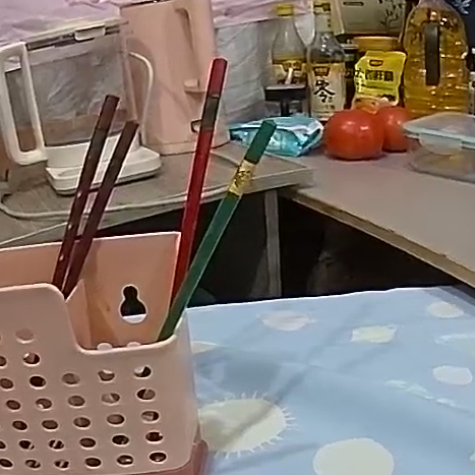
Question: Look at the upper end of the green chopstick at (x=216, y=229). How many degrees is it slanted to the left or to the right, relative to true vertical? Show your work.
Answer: Ends: upper (x=272, y=119); lower (x=162, y=341)
Axis, lower to upper (right, down, forward): [0.43, -0.86, -0.26]
Up: [-0.07, -0.94, -0.33]
Result: Right by 30°

